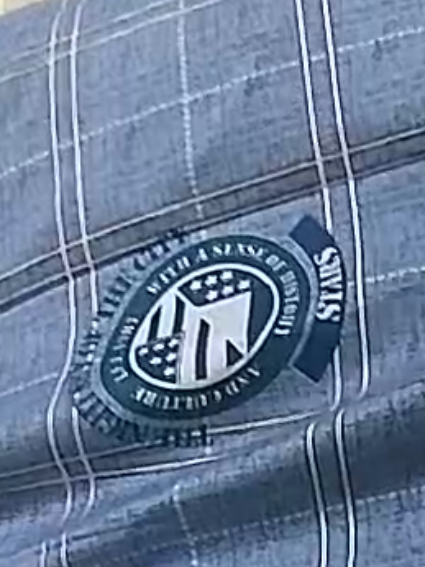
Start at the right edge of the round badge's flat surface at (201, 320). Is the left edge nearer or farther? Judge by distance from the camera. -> farther
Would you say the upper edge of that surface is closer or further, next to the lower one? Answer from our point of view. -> further
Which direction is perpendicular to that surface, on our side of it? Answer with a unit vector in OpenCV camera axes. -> (-0.38, -0.63, -0.68)
